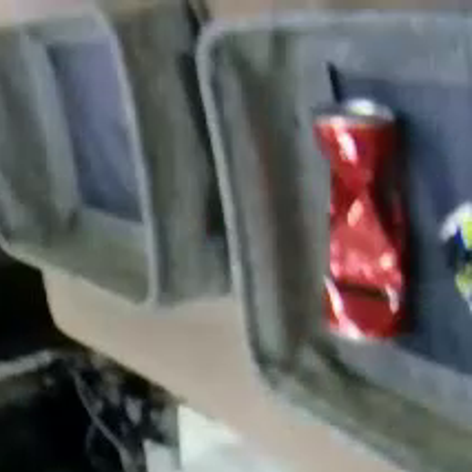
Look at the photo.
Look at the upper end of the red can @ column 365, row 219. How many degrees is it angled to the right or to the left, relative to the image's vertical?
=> 2 deg to the left
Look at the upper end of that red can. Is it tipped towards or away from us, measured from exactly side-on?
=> Towards us
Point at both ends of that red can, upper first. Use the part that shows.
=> column 357, row 99 and column 364, row 340
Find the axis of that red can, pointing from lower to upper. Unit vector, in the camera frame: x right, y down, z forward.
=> [-0.02, -0.96, -0.27]
